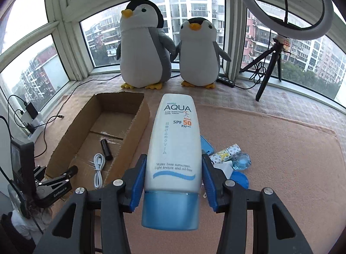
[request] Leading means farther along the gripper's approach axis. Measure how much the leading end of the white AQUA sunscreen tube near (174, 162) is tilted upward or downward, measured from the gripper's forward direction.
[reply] 40° up
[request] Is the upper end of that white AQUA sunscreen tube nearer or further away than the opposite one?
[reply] Further away
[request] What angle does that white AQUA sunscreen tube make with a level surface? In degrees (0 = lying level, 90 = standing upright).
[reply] 6°
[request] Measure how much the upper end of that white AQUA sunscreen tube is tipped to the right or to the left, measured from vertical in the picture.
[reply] 3° right
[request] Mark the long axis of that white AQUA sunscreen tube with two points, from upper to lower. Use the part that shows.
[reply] (178, 93) and (169, 230)
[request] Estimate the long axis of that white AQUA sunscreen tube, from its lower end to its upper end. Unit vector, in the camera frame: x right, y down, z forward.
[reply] (0.06, -0.83, 0.55)
